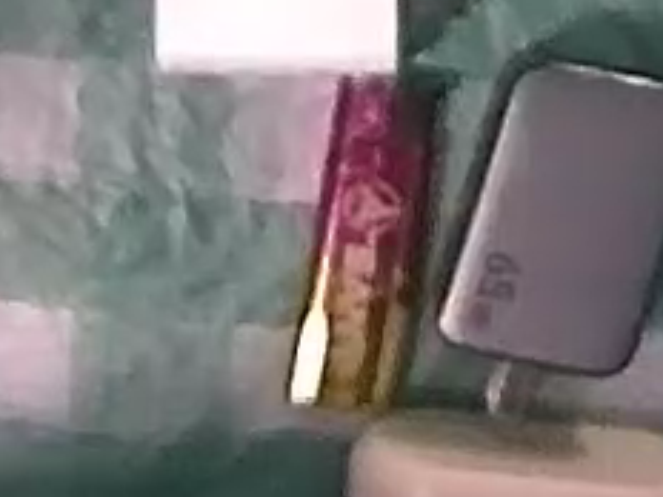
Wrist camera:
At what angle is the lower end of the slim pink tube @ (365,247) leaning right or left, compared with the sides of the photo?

7° left

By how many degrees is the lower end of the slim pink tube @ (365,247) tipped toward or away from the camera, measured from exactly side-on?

10° away

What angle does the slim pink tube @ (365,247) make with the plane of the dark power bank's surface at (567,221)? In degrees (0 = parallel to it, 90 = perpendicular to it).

1°

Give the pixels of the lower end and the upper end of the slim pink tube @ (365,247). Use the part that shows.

(342,414) and (386,78)

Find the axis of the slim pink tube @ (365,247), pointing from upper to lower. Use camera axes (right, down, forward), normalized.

(-0.11, 0.98, 0.18)

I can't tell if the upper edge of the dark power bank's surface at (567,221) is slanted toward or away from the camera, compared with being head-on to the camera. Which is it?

toward

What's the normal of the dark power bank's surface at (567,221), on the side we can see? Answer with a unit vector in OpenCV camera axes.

(-0.06, 0.19, -0.98)

